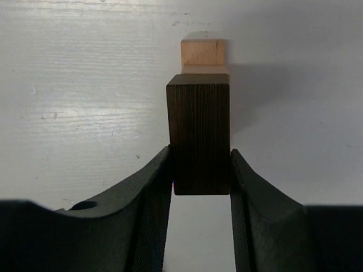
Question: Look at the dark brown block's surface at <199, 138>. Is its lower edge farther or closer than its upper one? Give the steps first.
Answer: Normal (right, down, forward): x=-0.13, y=0.34, z=-0.93
Result: Farther

